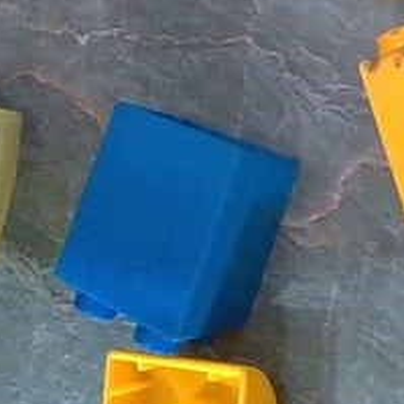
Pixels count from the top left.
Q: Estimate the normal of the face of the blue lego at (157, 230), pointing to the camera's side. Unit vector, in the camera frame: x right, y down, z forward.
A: (-0.45, -0.03, -0.89)
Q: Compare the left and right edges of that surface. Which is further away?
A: Left.
